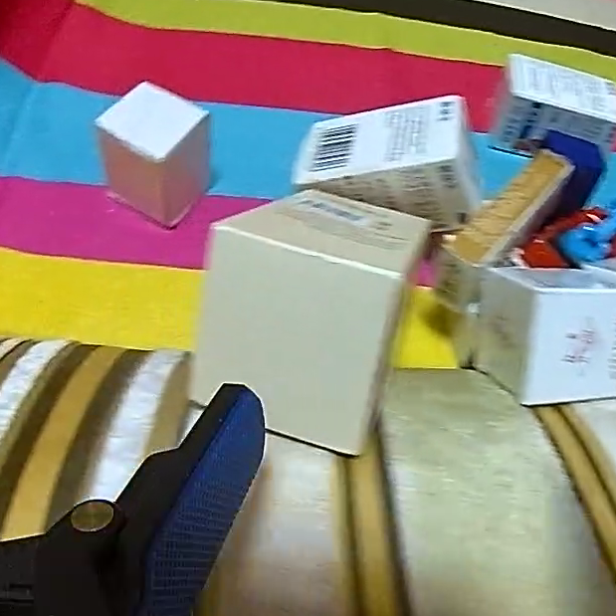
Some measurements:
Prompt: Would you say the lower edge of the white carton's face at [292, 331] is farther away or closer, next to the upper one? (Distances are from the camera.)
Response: farther away

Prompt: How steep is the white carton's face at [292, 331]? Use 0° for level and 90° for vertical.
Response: 51°

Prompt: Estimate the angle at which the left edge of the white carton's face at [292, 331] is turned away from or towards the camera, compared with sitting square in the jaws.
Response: away from the camera by 5°

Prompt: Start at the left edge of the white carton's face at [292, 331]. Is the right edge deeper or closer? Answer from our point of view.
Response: closer

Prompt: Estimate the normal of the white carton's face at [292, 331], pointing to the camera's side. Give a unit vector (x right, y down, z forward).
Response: x=-0.30, y=0.26, z=-0.92

